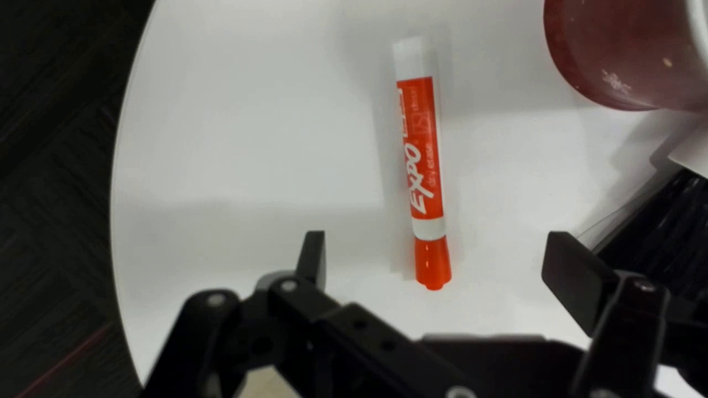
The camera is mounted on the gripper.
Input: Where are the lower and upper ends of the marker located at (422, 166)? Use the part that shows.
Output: (433, 290) and (411, 37)
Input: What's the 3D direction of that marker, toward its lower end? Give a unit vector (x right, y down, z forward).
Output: [0.14, 0.95, 0.28]
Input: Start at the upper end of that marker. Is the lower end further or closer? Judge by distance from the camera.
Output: Further
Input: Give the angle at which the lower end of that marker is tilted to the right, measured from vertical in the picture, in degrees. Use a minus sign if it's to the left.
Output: 5
